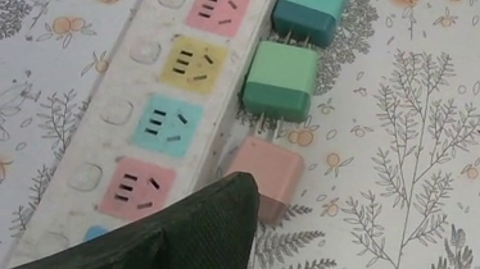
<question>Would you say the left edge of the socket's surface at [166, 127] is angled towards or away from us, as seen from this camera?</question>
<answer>Away from us.</answer>
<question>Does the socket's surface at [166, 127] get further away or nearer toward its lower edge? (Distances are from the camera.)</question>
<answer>Nearer.</answer>
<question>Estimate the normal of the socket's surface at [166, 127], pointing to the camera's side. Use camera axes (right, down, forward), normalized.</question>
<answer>x=-0.17, y=-0.27, z=-0.95</answer>
